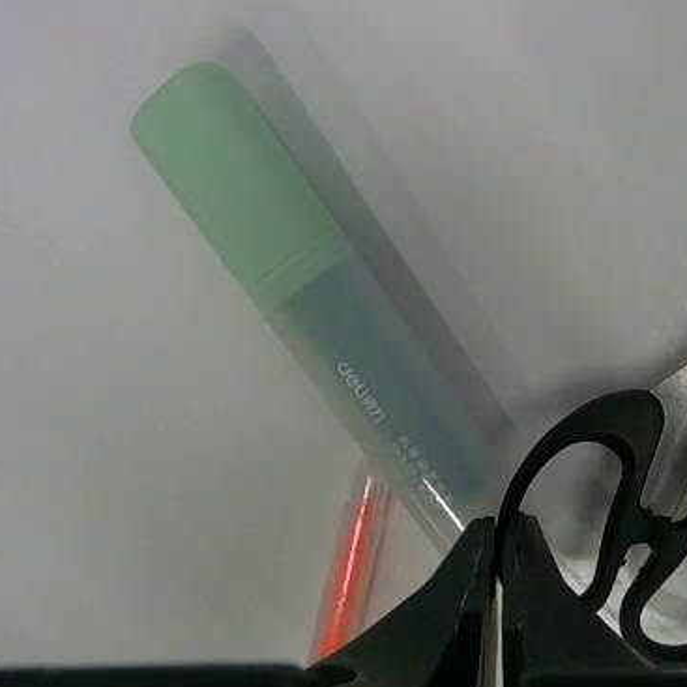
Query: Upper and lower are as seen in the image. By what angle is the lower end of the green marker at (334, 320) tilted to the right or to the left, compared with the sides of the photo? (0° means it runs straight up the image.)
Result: 36 degrees right.
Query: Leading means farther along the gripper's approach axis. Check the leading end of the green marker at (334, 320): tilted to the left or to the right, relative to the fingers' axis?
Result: Left.
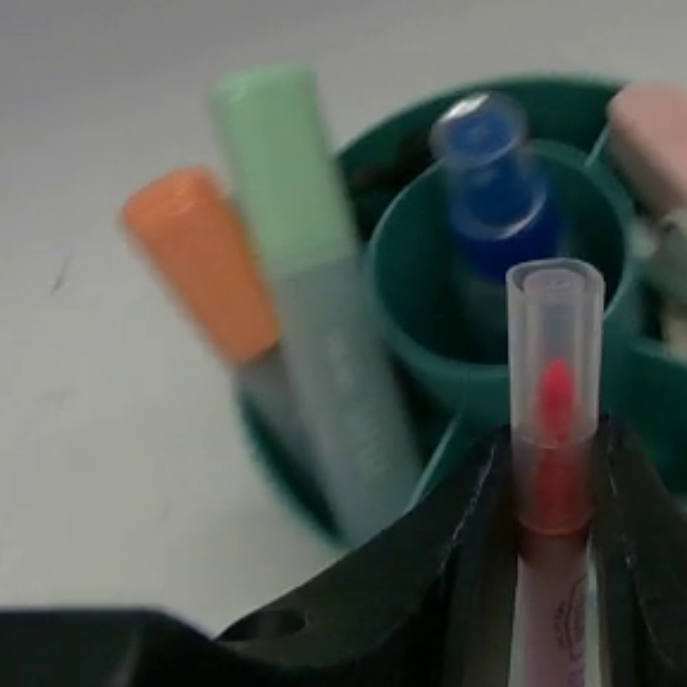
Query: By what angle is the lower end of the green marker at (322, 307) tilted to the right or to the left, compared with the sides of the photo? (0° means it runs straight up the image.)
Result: 16 degrees right.
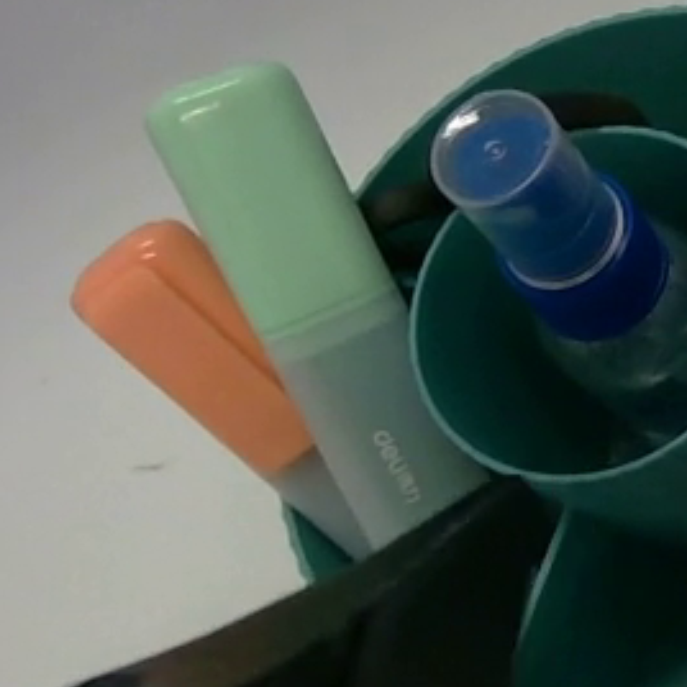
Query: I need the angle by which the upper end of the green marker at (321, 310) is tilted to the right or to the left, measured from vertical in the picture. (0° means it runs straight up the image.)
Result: 26 degrees left.
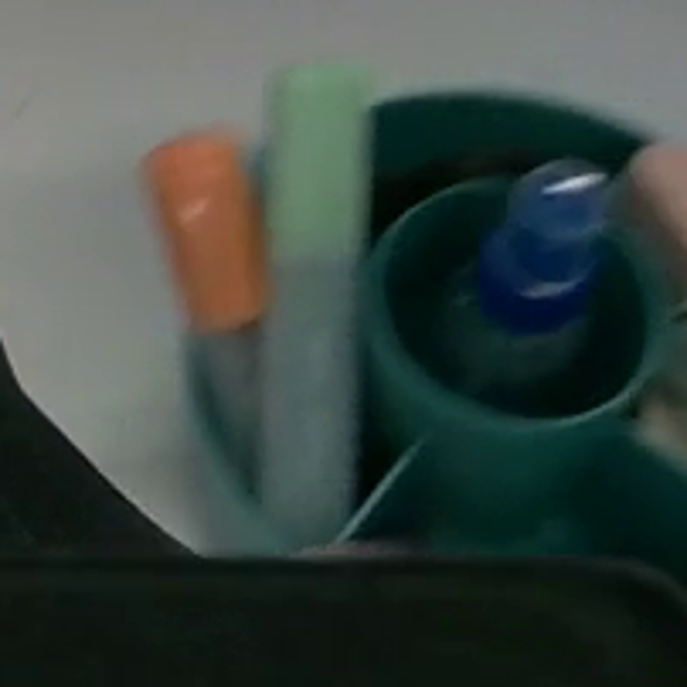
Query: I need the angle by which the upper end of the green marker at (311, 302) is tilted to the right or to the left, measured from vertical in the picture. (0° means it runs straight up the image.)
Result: 1 degree right.
